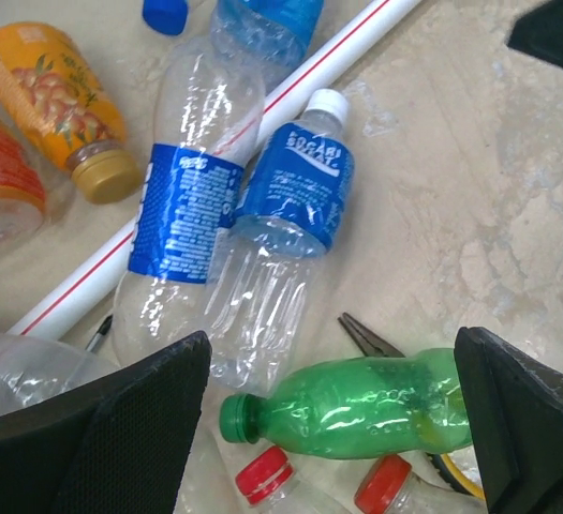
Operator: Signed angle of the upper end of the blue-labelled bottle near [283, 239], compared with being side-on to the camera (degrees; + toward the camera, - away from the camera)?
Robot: -18
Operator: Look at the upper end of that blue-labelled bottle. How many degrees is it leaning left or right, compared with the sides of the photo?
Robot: 21 deg right.
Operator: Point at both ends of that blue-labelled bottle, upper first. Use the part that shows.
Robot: [340, 94] and [225, 386]
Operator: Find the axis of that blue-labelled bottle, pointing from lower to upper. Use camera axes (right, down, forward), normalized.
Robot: x=0.35, y=-0.91, z=0.24
